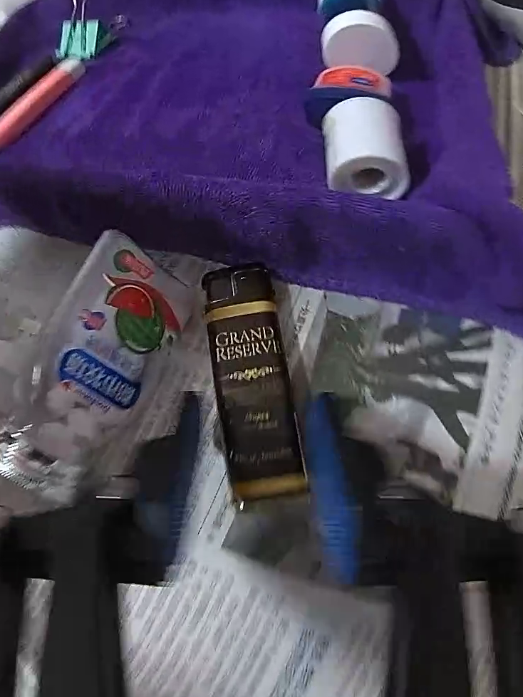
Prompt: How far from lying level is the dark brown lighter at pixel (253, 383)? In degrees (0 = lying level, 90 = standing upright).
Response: 1°.

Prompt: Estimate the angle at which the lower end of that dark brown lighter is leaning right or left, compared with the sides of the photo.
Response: 8° right.

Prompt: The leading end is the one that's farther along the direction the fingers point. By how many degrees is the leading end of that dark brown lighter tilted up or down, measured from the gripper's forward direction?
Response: 46° up.

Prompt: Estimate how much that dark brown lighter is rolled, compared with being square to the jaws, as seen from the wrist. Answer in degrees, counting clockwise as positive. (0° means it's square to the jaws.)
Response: -11

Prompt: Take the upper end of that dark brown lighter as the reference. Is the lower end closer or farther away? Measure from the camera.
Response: Closer.

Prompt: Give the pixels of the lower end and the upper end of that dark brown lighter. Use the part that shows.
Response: (270, 500) and (236, 266)

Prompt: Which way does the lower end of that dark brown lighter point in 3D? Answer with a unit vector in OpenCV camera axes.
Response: (0.14, 0.92, -0.37)

